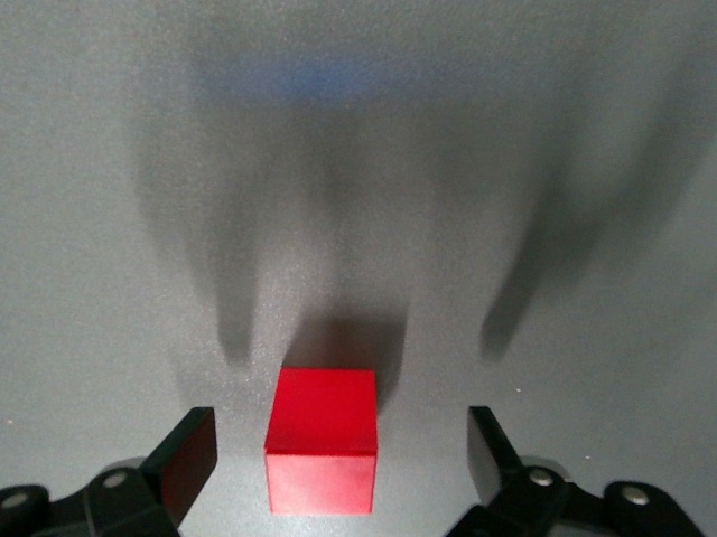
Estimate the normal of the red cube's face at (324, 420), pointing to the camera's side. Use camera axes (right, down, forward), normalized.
(0.03, -0.86, -0.51)
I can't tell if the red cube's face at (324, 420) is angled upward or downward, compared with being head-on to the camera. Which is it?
up
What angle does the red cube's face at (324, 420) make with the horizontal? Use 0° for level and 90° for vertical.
88 degrees
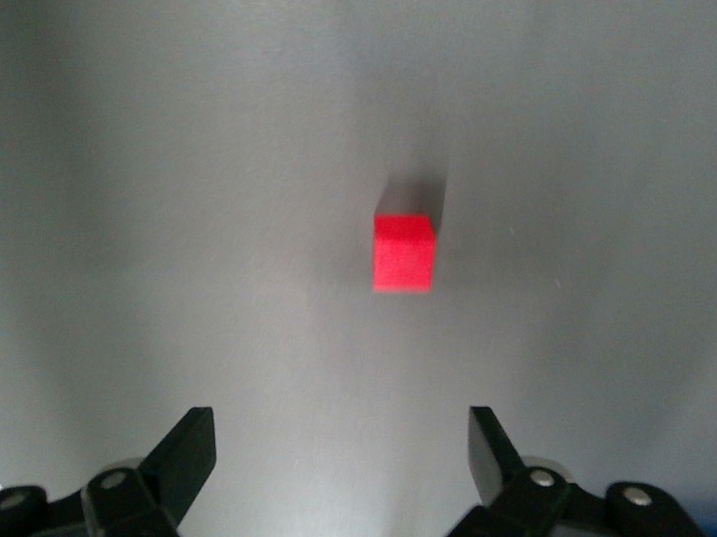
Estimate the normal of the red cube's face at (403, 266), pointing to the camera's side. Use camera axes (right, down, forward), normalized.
(-0.04, 0.46, -0.89)
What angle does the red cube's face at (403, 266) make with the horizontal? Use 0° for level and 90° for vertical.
3 degrees
